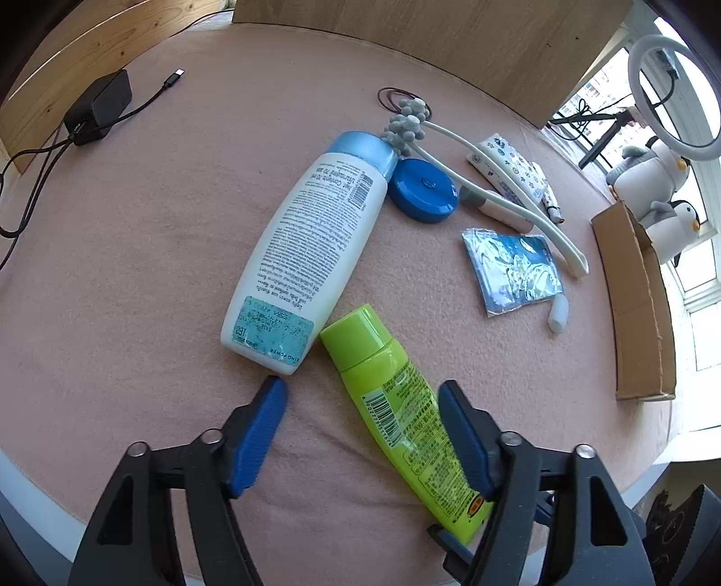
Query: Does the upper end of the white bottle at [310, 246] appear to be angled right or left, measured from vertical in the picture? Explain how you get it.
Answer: Ends: upper [371, 133]; lower [258, 364]
Result: right
